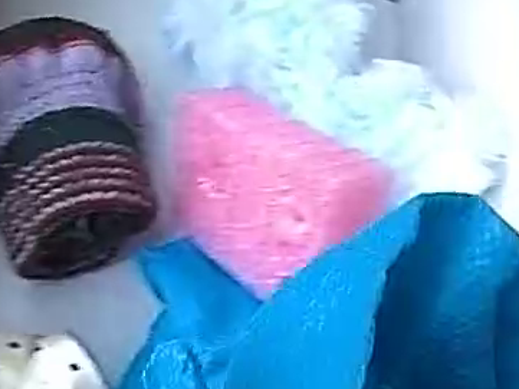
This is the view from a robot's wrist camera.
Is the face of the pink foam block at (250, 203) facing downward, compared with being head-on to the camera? Yes.
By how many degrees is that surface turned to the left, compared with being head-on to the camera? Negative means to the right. 51
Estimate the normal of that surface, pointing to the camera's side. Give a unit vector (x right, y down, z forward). x=-0.76, y=0.15, z=-0.63
